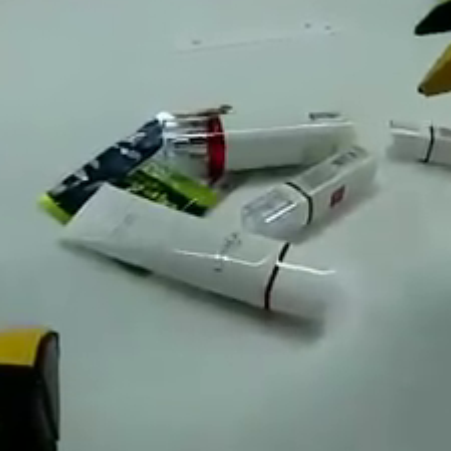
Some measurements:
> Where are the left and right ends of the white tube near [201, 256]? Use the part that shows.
[75, 204] and [331, 299]
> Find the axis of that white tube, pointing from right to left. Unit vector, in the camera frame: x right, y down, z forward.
[-0.87, -0.28, 0.40]
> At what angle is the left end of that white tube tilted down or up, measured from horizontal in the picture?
20° up
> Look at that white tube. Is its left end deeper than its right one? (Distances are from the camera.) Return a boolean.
true
